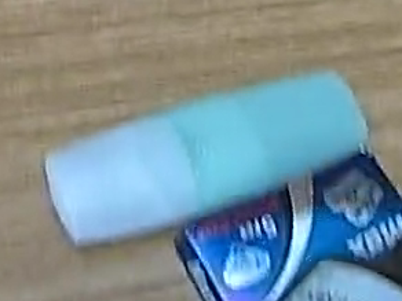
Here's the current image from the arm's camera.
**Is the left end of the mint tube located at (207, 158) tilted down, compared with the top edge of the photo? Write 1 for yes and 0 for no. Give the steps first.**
Ends: left (51, 206); right (362, 106)
Result: 1

